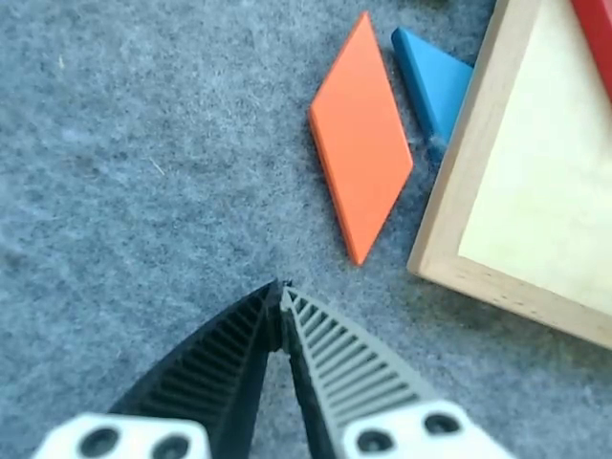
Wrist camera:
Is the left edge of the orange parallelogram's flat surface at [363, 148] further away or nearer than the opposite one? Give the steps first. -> Normal (right, down, forward): (0.11, -0.03, -0.99)
Result: nearer
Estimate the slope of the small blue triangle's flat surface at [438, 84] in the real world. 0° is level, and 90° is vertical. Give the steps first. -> Normal (right, down, forward): (0.17, -0.02, -0.98)
Up: (0.10, -0.03, -0.99)
Result: 4°
